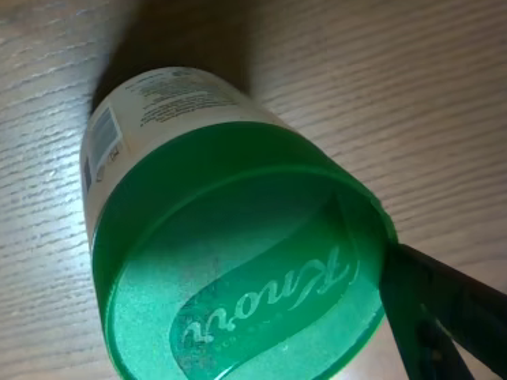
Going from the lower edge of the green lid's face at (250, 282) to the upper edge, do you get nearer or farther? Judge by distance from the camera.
Nearer
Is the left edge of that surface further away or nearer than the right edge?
Nearer
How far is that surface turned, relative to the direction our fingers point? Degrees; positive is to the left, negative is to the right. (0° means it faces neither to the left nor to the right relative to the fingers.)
-11
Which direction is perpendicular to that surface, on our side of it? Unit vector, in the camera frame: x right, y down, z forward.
x=0.38, y=0.42, z=-0.82
